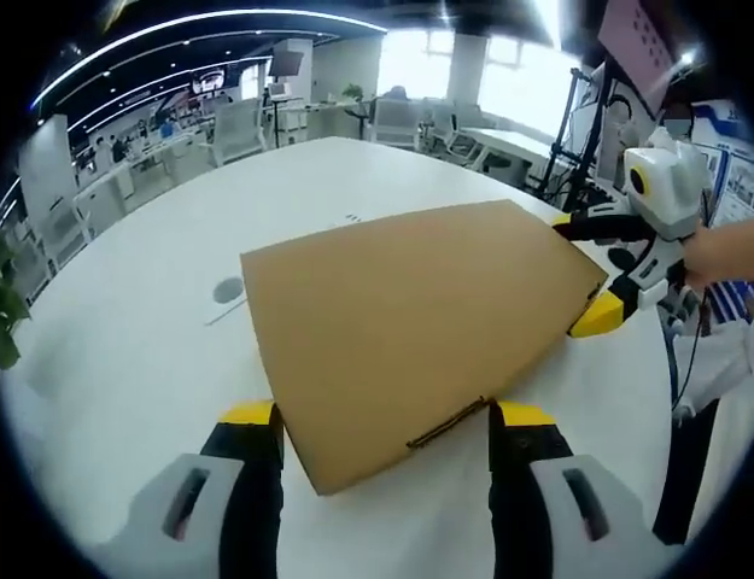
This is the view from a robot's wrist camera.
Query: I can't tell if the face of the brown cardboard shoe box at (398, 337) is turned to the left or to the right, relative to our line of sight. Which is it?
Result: right
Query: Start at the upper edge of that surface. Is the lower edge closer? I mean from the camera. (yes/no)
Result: yes
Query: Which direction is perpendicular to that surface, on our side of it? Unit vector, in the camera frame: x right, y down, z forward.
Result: x=0.09, y=-0.68, z=-0.73
